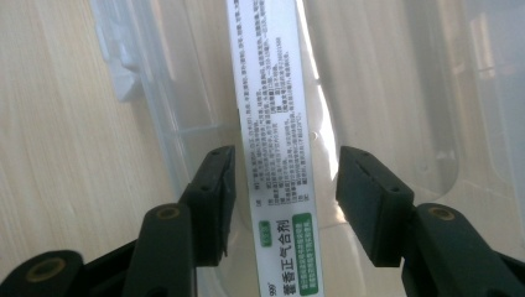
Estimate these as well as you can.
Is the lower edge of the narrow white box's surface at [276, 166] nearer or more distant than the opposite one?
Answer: more distant
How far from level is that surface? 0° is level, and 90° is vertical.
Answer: 2 degrees
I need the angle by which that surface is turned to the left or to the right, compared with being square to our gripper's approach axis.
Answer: 0 degrees
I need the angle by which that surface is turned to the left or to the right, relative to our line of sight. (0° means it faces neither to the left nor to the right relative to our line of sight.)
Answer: 4 degrees to the right
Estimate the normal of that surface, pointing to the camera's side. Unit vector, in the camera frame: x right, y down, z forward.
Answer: [0.01, 0.09, -1.00]
